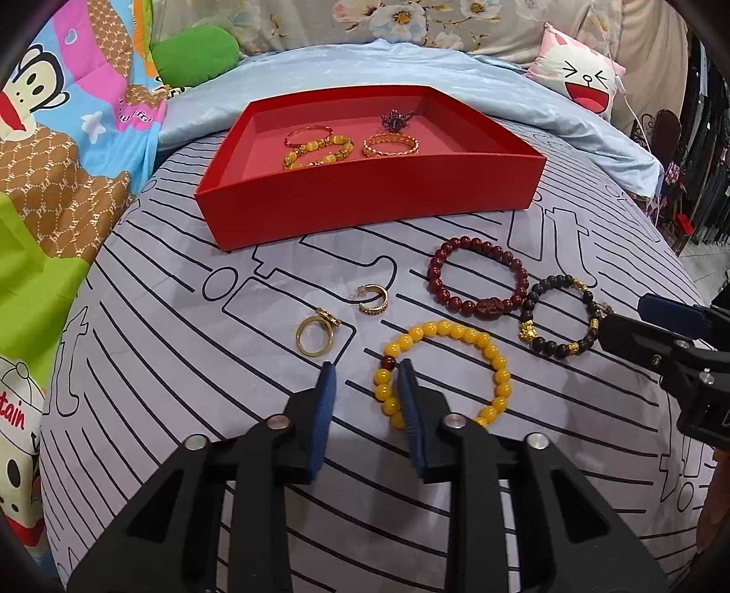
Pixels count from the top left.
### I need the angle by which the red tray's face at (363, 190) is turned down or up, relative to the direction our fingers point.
40 deg down

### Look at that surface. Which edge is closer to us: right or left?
left

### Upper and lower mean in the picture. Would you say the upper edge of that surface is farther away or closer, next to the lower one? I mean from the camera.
closer

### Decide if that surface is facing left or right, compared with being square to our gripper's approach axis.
right

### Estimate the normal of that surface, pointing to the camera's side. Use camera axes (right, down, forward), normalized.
x=0.20, y=0.81, z=-0.55

